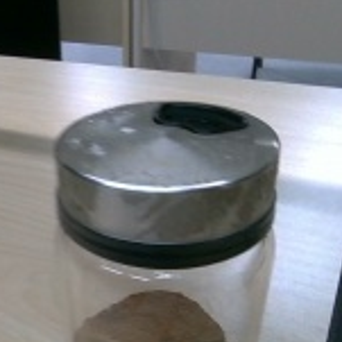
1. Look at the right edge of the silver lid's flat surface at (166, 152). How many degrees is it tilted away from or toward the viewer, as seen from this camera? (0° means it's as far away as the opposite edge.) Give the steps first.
Normal (right, down, forward): (0.04, -0.88, -0.47)
Result: 4° away
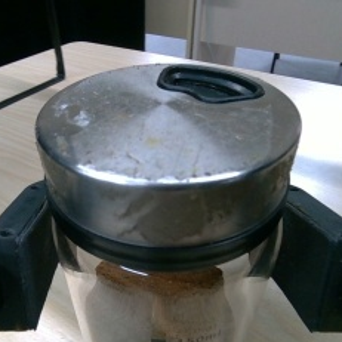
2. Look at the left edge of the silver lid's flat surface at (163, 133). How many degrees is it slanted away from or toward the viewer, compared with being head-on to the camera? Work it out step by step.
Normal (right, down, forward): (0.04, -0.76, -0.64)
Result: 3° toward
